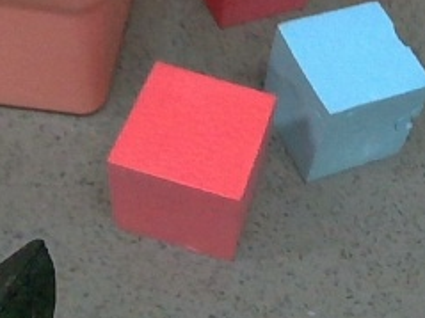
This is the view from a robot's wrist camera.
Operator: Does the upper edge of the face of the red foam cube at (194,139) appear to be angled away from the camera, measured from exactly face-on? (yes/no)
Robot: yes
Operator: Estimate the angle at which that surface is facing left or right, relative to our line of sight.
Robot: 3° right
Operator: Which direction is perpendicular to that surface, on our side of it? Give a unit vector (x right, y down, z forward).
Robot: [0.06, -0.53, -0.84]
